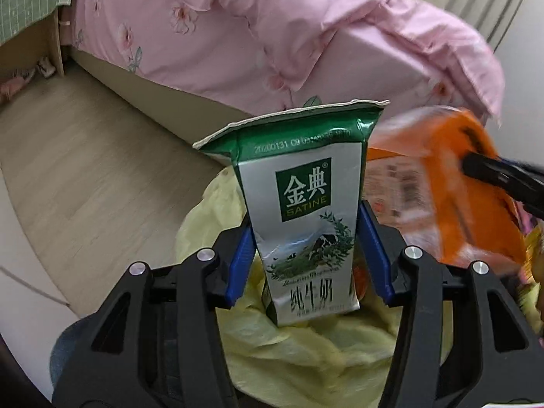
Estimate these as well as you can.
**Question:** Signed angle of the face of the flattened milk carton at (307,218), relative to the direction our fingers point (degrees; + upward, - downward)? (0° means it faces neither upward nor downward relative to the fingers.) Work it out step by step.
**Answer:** Normal (right, down, forward): [0.12, 0.50, -0.86]
Fingers: [0.12, -0.47, 0.88]
Result: -3

